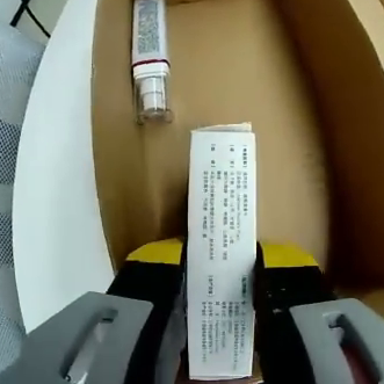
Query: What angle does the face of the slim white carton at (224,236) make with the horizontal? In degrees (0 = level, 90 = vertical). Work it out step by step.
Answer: Normal (right, down, forward): [-0.06, -0.13, -0.99]
Up: [-0.08, -0.01, -1.00]
Result: 7 degrees
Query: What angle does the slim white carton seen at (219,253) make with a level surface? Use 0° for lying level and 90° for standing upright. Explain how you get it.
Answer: Ends: upper (221,122); lower (216,380)
Axis, lower to upper (right, down, forward): [0.05, -0.99, 0.13]
Up: [-0.08, -0.01, -1.00]
Result: 7 degrees
